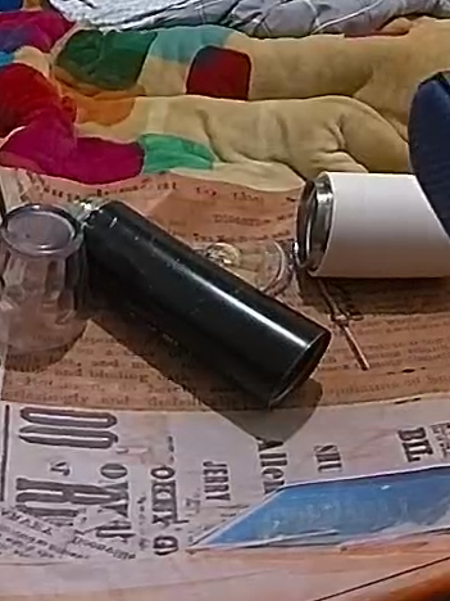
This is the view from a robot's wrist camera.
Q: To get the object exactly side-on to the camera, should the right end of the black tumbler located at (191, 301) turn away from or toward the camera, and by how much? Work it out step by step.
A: Ends: right (304, 379); left (81, 216)
Axis, left to right (right, down, forward): x=0.75, y=0.57, z=-0.33
Result: turn it away from the camera by 22 degrees
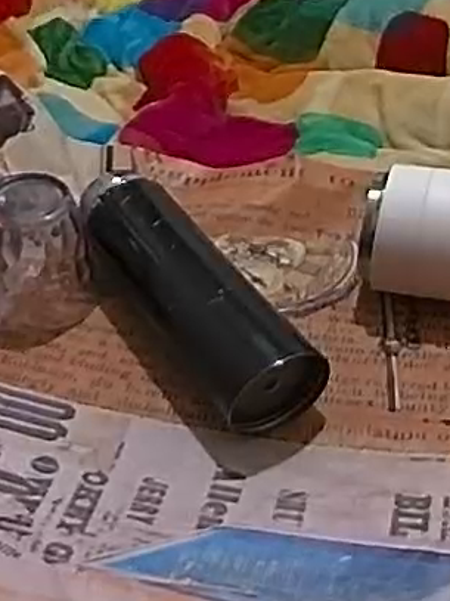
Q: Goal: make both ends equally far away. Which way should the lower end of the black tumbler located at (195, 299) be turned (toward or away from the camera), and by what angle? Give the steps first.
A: Ends: lower (289, 419); upper (105, 174)
Axis, upper to lower (right, down, forward): x=0.48, y=0.65, z=-0.59
Result: turn it away from the camera by 39 degrees
